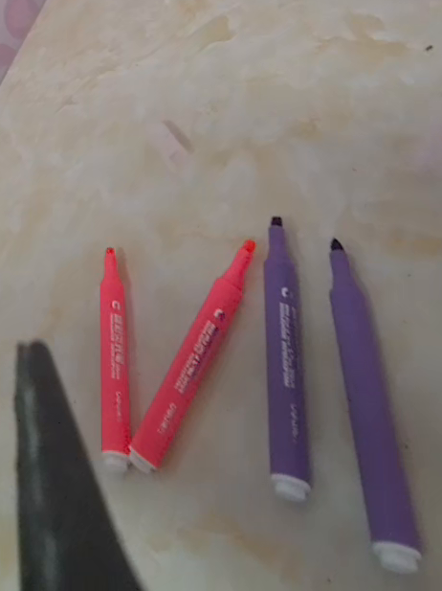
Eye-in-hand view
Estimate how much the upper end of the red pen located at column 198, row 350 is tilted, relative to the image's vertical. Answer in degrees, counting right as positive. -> 27
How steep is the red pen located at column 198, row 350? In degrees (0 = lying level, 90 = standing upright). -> 2 degrees
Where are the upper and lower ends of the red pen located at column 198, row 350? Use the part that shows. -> column 254, row 241 and column 138, row 467
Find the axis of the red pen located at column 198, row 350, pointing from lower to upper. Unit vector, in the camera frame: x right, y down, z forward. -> (0.51, -0.85, 0.15)
